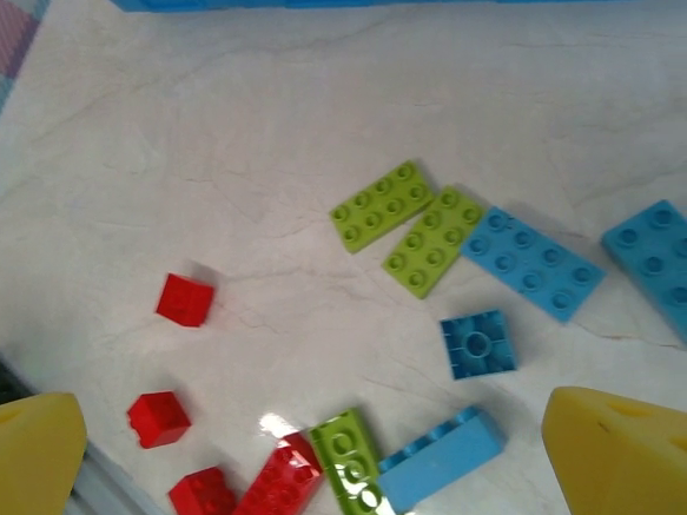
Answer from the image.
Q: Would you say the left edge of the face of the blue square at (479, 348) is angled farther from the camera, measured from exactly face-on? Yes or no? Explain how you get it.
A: Normal (right, down, forward): [-0.42, -0.23, -0.88]
Result: Yes.
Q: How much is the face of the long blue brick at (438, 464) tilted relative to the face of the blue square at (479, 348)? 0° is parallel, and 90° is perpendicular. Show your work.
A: Normal (right, down, forward): [-0.37, -0.16, -0.92]
Other normal: [-0.42, -0.23, -0.88]
Result: 5 degrees.
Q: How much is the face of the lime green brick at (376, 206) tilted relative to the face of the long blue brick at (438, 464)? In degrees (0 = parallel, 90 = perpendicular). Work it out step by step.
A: Normal (right, down, forward): [-0.38, -0.19, -0.90]
Other normal: [-0.37, -0.16, -0.92]
Result: 2 degrees.
